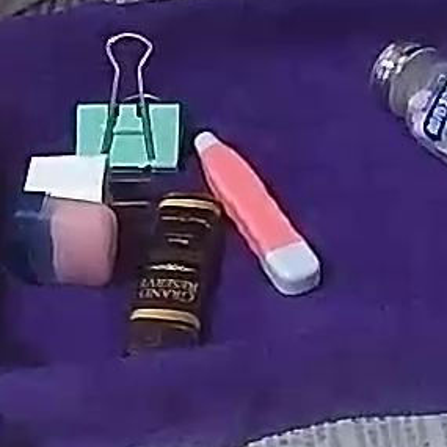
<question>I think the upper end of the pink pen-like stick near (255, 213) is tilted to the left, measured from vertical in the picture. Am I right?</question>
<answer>yes</answer>
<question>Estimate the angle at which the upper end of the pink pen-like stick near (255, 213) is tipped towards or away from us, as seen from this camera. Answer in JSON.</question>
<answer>{"direction": "away", "degrees": 42}</answer>
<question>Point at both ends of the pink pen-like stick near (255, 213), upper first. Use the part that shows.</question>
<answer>(199, 134) and (310, 291)</answer>
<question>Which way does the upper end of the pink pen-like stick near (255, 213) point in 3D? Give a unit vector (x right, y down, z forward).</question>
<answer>x=-0.41, y=-0.61, z=0.68</answer>
